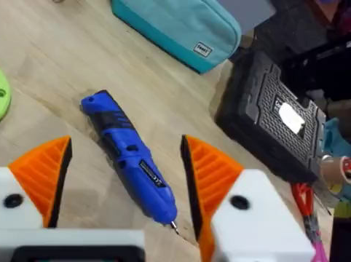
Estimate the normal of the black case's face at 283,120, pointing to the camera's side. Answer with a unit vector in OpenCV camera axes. x=0.61, y=-0.20, z=-0.76
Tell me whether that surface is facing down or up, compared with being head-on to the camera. Up.
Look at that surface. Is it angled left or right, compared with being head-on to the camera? Right.
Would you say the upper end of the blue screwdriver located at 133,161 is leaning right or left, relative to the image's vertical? Left.
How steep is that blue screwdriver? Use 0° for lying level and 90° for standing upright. 6°.
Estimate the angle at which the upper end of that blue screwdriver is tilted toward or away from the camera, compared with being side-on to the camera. 5° toward the camera.
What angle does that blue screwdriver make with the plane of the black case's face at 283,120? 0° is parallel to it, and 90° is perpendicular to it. 6°.
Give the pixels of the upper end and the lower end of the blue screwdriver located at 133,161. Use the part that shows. 91,94 and 179,233
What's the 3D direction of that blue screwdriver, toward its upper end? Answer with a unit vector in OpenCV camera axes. x=-0.53, y=-0.84, z=-0.07
